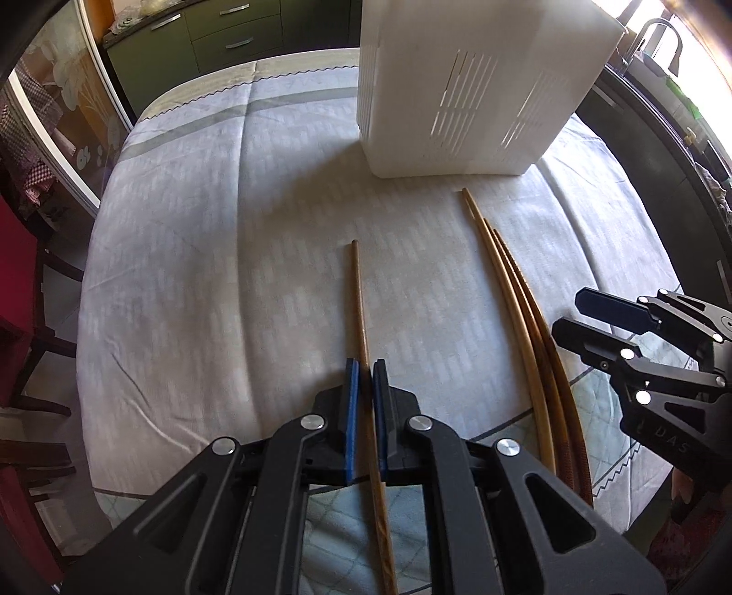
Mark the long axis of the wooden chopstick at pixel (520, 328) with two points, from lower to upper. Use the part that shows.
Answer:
(549, 475) and (463, 188)
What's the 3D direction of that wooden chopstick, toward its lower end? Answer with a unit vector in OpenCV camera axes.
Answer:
(0.21, 0.92, -0.32)
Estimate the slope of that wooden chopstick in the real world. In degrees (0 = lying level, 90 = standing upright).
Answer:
0 degrees.
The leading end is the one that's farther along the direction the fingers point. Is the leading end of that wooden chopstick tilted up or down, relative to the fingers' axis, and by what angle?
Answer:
56 degrees up.
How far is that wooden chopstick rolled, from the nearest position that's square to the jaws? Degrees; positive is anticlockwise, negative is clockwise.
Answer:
14
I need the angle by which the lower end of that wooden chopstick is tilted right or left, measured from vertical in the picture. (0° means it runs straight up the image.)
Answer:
17 degrees right.
